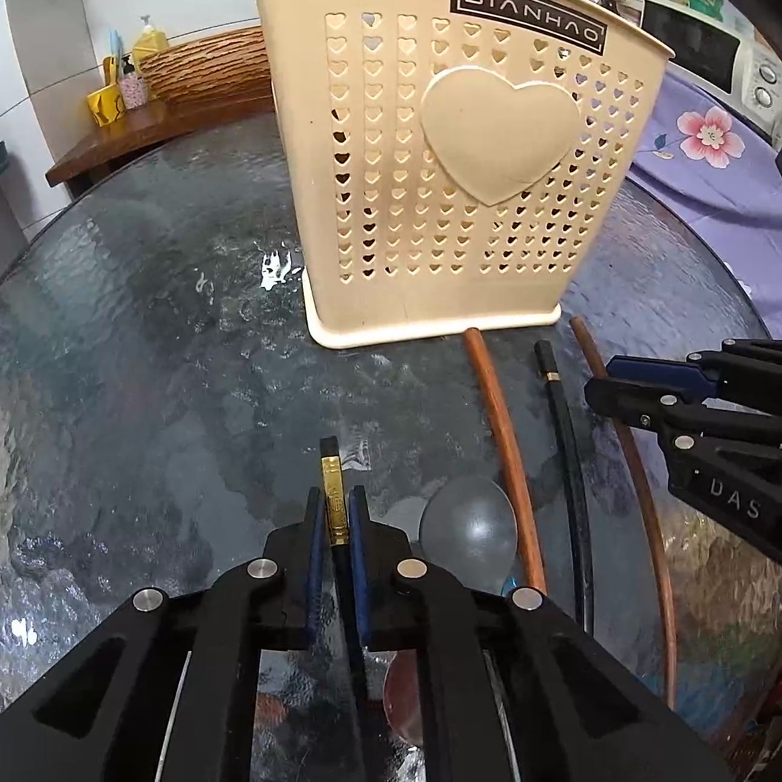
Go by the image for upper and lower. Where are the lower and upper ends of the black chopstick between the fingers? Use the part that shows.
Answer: (362, 714) and (327, 437)
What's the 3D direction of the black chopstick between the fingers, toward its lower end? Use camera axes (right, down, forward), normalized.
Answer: (0.17, 0.91, -0.37)
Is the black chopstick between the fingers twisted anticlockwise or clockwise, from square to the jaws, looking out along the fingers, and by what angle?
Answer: Anticlockwise by 9°
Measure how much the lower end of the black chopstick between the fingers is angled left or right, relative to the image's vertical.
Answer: Right by 7°
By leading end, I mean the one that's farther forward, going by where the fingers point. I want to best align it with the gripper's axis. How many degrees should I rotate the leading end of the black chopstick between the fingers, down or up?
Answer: Turn it down by 53°
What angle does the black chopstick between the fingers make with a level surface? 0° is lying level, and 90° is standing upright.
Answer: 10°
